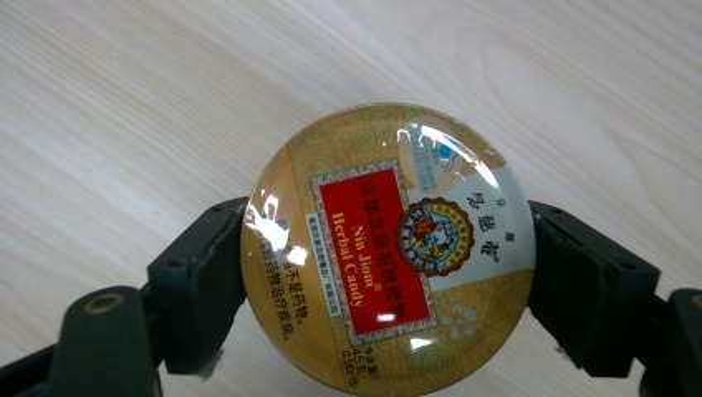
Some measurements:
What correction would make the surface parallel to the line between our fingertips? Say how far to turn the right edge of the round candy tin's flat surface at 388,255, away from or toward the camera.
Turn it 1° away from the camera.
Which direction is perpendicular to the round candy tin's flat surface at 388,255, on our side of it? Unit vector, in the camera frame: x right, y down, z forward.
[-0.01, -0.05, -1.00]
